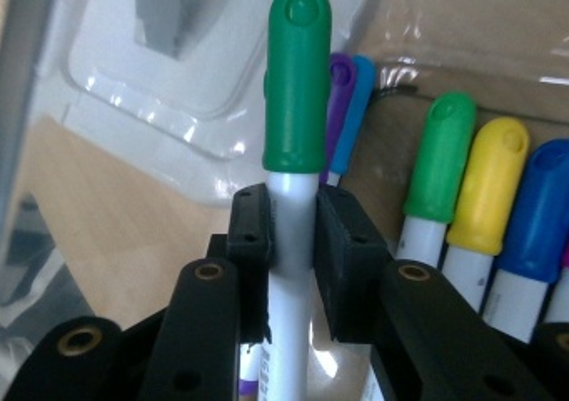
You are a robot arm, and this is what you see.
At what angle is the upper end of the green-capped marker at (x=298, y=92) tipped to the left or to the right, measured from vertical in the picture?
right by 2°
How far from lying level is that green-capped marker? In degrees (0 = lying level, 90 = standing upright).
8°
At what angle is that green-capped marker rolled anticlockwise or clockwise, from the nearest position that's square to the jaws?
clockwise by 1°
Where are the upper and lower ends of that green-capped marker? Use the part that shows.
(x=301, y=0) and (x=295, y=172)
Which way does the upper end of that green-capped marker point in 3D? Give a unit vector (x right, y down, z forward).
x=0.03, y=-0.99, z=-0.15
